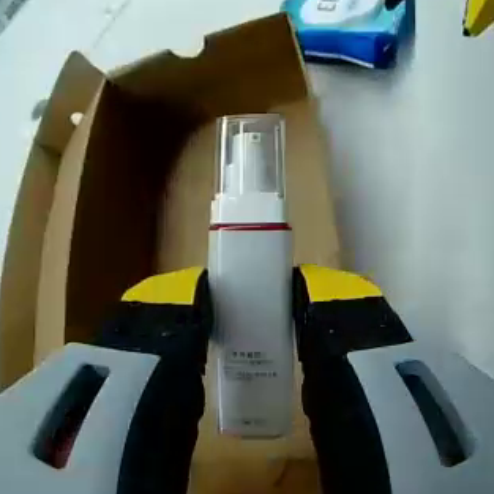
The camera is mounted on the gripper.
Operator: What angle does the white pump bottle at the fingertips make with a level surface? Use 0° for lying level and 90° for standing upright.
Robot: 10 deg.
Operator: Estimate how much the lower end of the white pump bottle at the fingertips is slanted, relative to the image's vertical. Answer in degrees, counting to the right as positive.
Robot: 1
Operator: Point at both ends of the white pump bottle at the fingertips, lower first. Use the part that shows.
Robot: (255, 438) and (251, 114)
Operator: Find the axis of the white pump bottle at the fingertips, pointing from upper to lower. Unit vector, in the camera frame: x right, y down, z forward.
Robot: (0.01, 1.00, -0.06)
